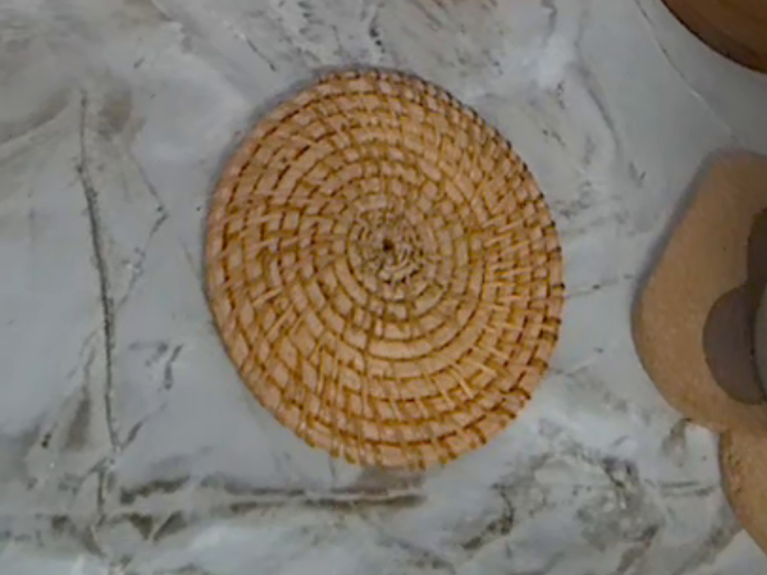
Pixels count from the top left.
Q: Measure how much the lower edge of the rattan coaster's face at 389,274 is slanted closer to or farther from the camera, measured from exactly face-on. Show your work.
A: Normal (right, down, forward): (0.29, -0.33, -0.90)
Result: 20 deg closer
